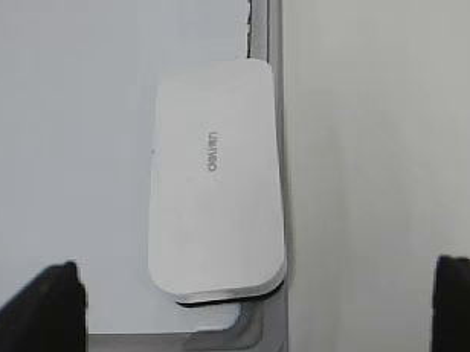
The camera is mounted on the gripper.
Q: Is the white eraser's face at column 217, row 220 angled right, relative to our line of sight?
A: no
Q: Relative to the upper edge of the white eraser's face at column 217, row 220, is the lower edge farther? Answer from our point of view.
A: no
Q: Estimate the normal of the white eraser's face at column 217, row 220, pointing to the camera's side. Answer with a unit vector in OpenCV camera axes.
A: [-0.13, -0.56, -0.82]
